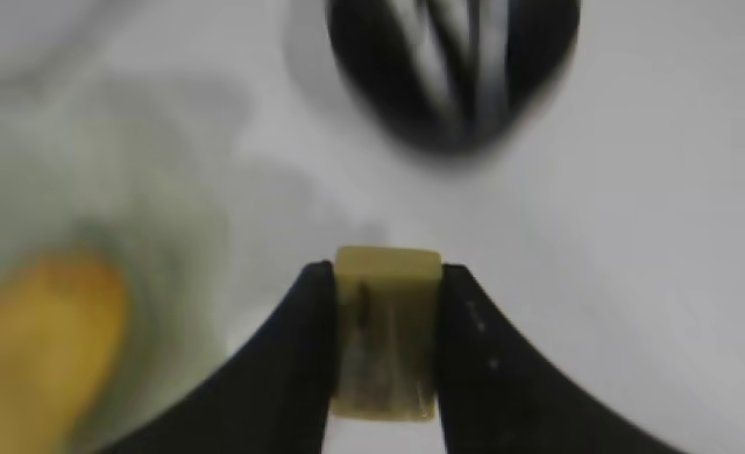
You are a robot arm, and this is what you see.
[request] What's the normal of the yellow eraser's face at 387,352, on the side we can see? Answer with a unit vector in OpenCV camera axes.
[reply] (0.03, 0.35, -0.94)
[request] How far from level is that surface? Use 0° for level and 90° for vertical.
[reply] 24°
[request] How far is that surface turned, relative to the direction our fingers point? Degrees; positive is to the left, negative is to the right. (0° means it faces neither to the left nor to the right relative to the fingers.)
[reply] -2
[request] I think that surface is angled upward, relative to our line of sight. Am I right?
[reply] no
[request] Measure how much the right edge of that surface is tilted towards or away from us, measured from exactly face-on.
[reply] away by 4°
